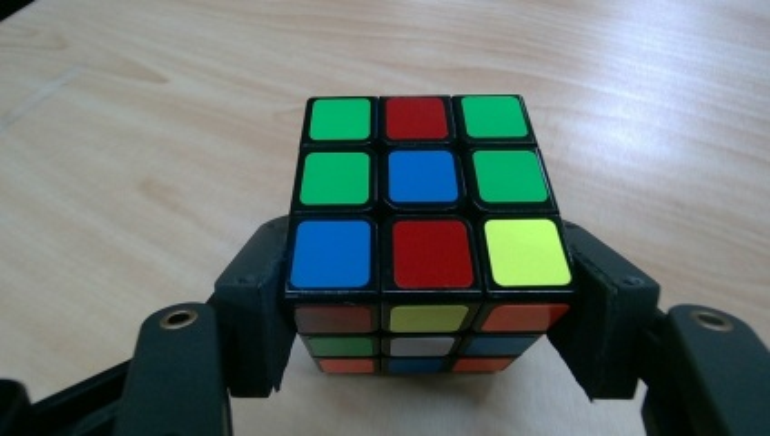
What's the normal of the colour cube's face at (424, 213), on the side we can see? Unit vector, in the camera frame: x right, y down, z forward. [-0.01, -0.52, -0.85]
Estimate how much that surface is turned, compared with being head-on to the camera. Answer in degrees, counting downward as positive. -32
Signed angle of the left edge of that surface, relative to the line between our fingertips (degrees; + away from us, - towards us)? 1
